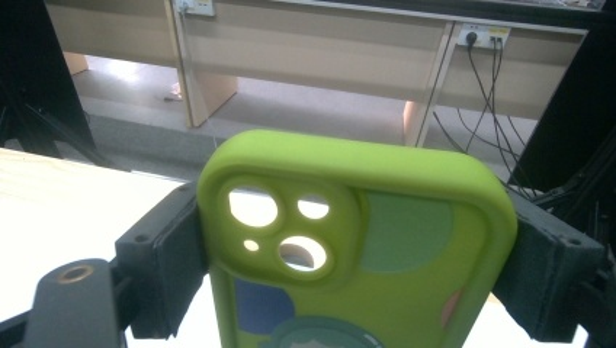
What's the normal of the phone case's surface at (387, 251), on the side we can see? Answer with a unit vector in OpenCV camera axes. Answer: x=-0.13, y=0.40, z=-0.91
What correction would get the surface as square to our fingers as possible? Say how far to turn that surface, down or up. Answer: Turn it 6° up.
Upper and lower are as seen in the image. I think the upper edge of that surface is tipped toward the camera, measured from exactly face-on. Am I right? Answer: Yep.
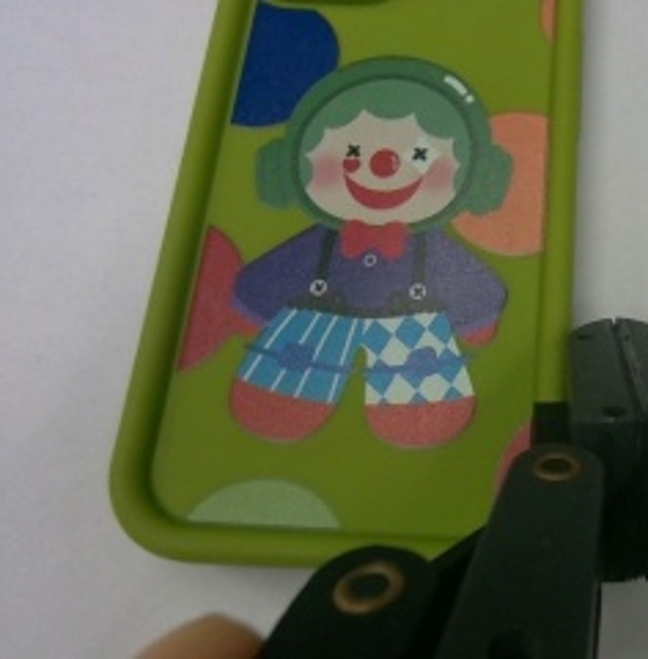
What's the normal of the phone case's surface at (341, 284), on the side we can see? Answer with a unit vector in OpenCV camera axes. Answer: x=-0.37, y=-0.22, z=-0.90
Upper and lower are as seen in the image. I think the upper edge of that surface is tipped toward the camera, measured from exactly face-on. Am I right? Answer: Nope.
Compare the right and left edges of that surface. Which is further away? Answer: Left.
